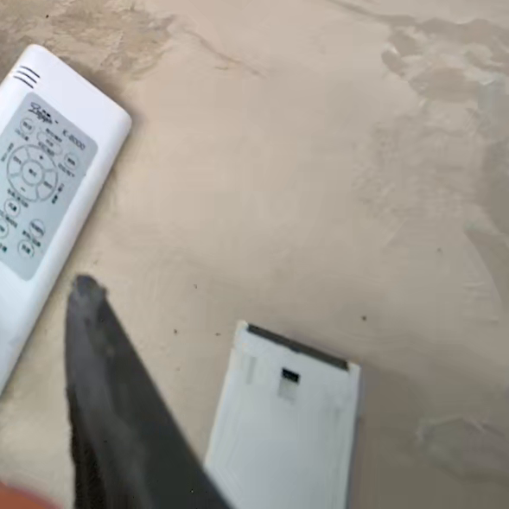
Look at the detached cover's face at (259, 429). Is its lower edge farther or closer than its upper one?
closer
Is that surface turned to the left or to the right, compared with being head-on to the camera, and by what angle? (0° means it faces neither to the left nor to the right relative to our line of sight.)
left by 1°
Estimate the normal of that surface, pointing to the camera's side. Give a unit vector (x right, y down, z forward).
(-0.03, -0.56, -0.83)
